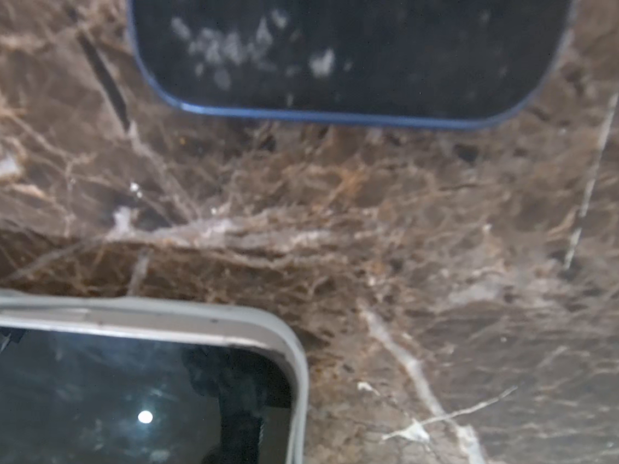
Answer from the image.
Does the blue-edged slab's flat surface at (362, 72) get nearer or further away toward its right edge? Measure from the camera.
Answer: Further away.
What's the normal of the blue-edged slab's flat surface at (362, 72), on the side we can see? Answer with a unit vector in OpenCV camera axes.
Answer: [0.08, 0.11, -0.99]
